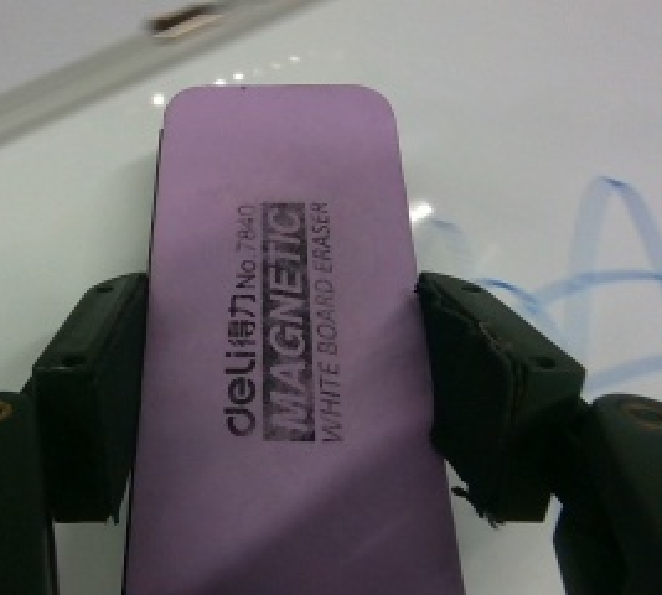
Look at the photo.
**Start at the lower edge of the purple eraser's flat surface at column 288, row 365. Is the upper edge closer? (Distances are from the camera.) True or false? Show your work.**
Normal (right, down, forward): x=0.16, y=-0.38, z=-0.91
Result: False

